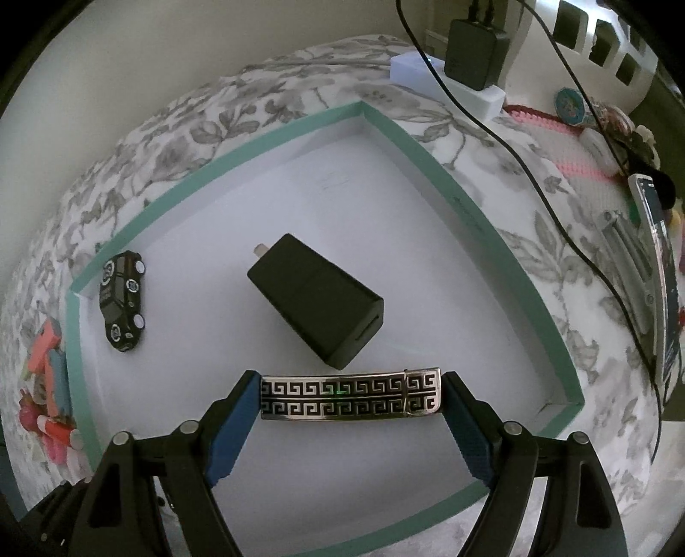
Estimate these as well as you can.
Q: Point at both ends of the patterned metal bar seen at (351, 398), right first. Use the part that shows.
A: (442, 392) and (260, 397)
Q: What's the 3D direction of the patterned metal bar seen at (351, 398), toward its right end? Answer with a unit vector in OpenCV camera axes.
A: (1.00, -0.05, -0.06)
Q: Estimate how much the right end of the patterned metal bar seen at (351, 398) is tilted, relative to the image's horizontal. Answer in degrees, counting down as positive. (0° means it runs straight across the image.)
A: -2
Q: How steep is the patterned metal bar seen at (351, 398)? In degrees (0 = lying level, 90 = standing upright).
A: 1 degree
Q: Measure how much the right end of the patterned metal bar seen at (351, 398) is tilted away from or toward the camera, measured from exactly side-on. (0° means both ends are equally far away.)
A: 3 degrees toward the camera
